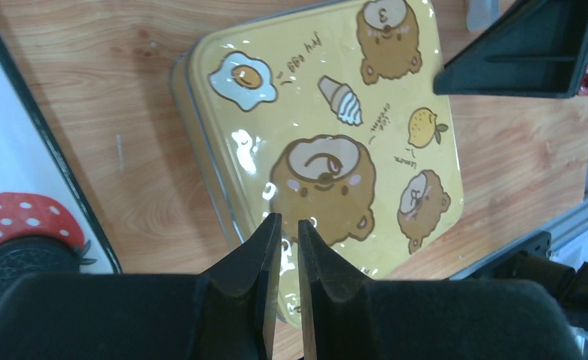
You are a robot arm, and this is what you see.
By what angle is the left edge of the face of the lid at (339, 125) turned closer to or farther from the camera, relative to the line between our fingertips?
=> 29° closer
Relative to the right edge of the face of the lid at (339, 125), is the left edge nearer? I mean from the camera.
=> yes
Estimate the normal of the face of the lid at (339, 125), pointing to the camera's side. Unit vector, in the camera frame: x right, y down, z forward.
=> x=0.49, y=0.11, z=-0.87
